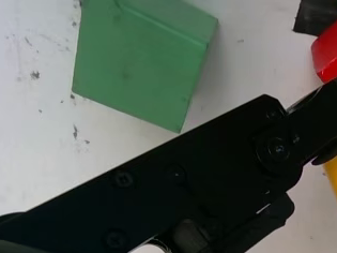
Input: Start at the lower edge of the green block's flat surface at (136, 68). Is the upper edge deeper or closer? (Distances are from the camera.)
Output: Closer.
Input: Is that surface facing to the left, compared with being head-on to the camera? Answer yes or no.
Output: Yes.
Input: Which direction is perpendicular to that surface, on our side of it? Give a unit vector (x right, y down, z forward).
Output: [-0.19, 0.44, -0.88]
